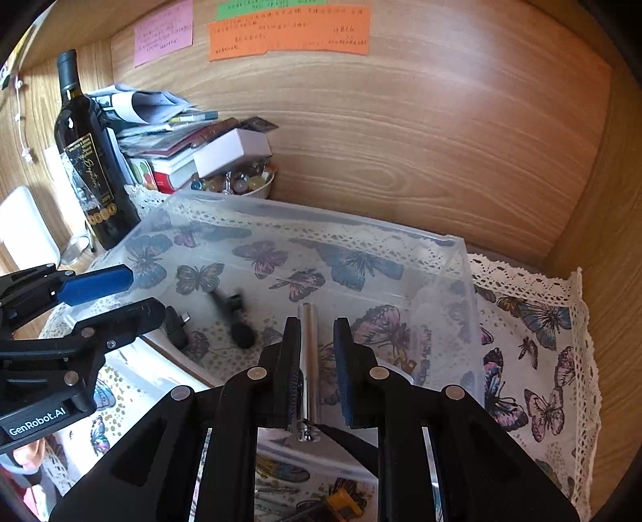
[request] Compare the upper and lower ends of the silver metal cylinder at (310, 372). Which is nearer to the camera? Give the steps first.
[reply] Ends: upper (309, 302); lower (311, 441)
Axis, lower to upper (right, down, forward): [-0.04, -0.67, 0.74]
Result: the lower end
